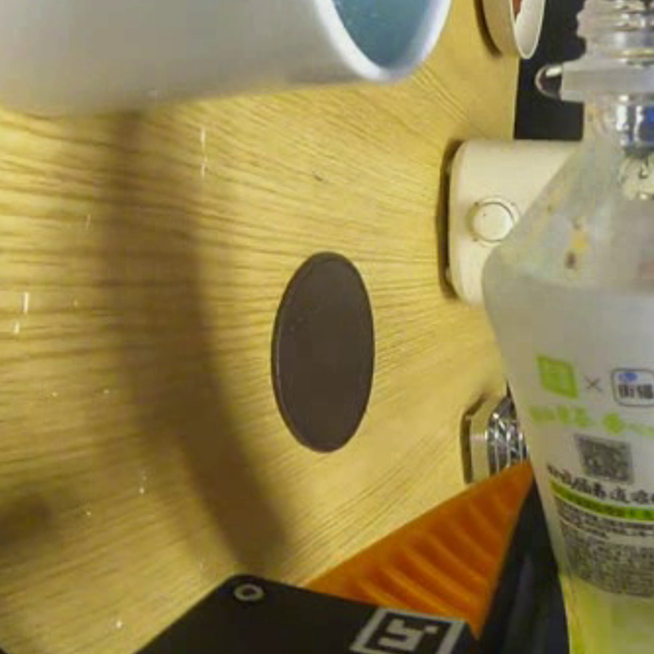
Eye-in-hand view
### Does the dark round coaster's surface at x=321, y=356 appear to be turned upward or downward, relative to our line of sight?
downward

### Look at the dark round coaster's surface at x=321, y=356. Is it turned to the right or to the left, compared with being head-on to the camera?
to the right

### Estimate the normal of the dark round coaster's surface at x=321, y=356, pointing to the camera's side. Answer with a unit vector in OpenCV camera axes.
(0.89, 0.09, -0.45)

